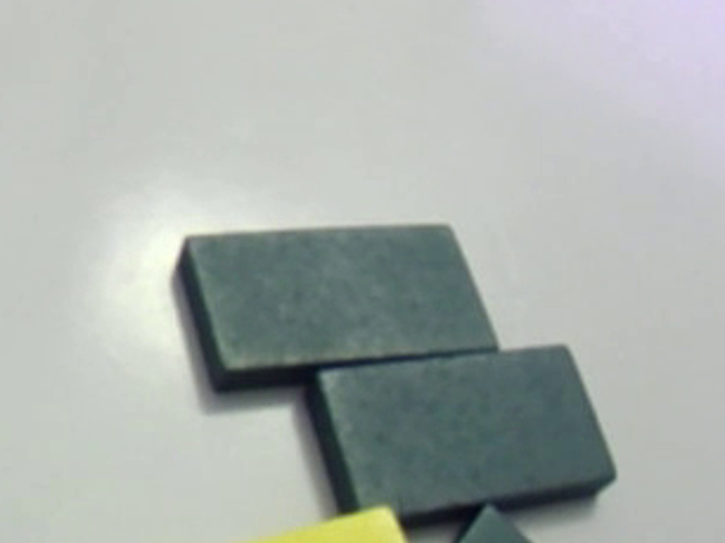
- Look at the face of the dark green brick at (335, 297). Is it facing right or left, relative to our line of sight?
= Right
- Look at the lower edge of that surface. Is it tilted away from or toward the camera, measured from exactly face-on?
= Toward the camera
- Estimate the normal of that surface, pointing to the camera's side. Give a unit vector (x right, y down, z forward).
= (0.35, -0.55, -0.76)
